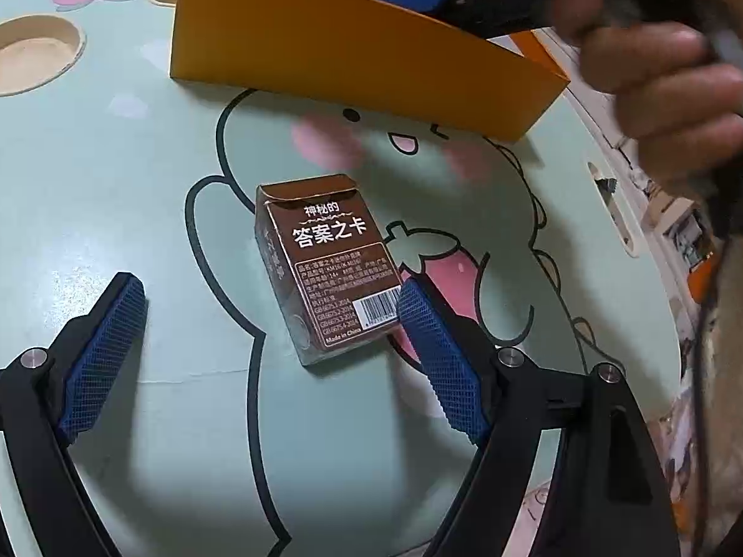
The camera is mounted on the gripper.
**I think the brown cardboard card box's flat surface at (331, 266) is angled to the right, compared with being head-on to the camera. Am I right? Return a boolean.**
True

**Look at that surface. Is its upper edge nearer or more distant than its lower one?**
More distant.

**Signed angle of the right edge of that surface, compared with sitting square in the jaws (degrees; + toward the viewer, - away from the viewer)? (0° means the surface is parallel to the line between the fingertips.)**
-13

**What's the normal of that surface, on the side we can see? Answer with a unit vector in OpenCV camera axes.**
x=0.44, y=-0.36, z=-0.82

